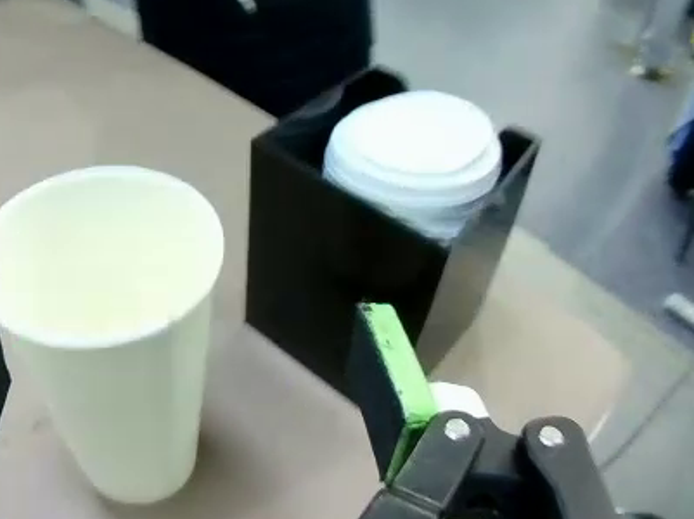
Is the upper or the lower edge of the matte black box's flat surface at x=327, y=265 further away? The lower edge
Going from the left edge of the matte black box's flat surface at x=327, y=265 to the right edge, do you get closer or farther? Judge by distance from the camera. Closer
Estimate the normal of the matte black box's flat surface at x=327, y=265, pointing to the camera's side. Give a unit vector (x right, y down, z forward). [-0.58, 0.51, -0.63]
